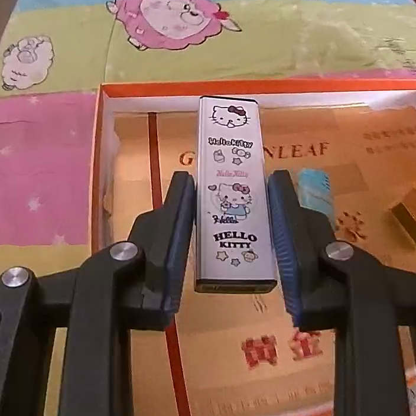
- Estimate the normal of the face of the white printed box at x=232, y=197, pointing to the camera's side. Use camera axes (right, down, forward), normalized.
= x=0.10, y=-0.39, z=-0.91
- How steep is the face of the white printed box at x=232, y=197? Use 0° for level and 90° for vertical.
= 2°
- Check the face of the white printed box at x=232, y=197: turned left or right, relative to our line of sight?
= Right
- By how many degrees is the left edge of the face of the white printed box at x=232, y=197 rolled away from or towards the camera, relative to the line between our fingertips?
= Towards by 8°
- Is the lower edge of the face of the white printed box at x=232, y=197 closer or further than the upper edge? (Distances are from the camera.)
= Closer
